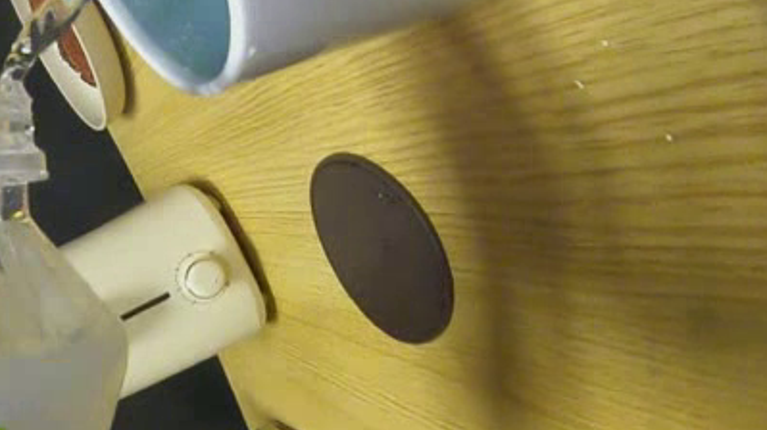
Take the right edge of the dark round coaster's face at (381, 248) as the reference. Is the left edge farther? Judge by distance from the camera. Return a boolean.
true
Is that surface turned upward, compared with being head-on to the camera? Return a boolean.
false
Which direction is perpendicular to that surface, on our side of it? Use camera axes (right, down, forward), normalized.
[-0.73, 0.41, -0.55]
